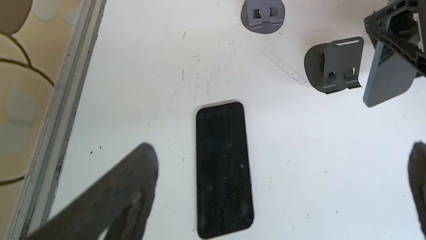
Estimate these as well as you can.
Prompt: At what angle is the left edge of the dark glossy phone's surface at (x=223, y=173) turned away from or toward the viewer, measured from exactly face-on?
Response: Away by 8°

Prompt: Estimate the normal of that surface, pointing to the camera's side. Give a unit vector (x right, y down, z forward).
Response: [-0.18, -0.17, -0.97]

